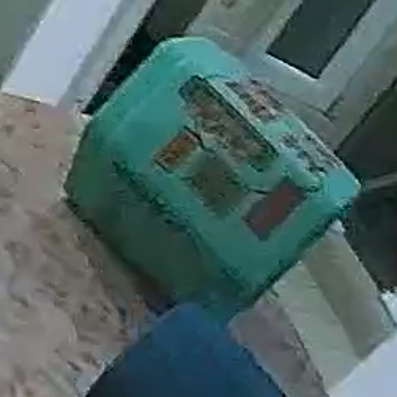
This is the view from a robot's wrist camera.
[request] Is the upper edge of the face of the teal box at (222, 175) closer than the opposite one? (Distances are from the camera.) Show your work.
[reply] Normal (right, down, forward): x=-0.02, y=-0.18, z=-0.98
Result: No
